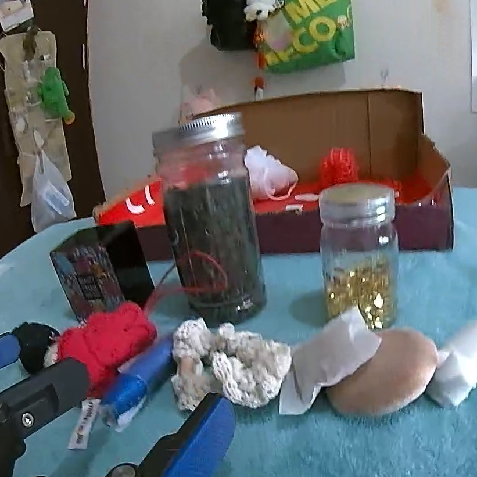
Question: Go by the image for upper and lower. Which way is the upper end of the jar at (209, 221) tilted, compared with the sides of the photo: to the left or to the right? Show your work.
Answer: Ends: upper (192, 119); lower (234, 323)
Result: To the left

